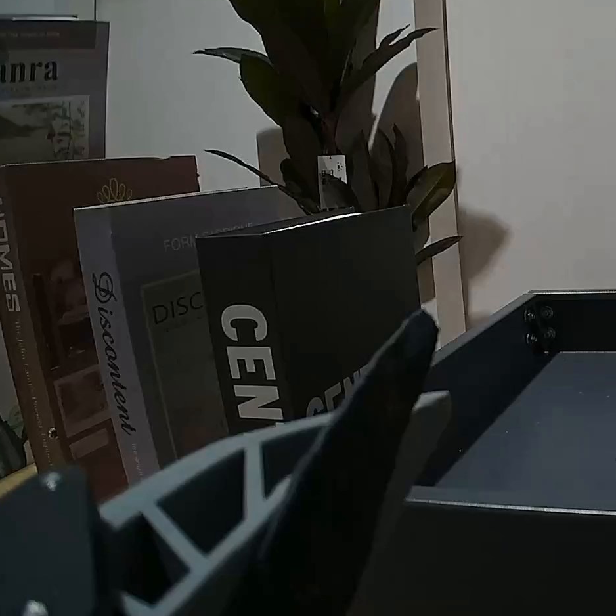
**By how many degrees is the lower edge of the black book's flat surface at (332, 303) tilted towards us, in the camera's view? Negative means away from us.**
0

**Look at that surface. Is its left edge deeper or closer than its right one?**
closer

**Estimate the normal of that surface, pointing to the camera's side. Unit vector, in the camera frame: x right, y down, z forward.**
[0.81, 0.00, -0.59]

